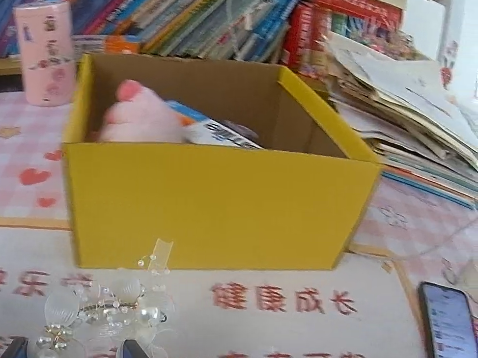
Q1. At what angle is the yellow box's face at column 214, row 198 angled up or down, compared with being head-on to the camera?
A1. Down by 40 deg.

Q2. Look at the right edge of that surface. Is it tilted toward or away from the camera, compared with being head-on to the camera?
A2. Away from the camera.

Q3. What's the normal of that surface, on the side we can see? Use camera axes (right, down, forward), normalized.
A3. (0.24, 0.59, -0.77)

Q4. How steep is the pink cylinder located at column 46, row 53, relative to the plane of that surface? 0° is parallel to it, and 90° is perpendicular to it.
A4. 2 deg.

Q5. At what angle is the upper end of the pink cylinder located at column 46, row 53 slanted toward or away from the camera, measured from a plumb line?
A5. Away from the camera by 2 deg.

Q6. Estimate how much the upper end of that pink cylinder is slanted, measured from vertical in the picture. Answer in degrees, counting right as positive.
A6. -6

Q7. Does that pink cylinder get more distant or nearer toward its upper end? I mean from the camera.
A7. Nearer.

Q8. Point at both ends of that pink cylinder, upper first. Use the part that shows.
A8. column 40, row 1 and column 52, row 106

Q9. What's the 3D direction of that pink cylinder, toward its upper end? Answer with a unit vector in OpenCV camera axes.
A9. (0.21, -0.83, -0.51)

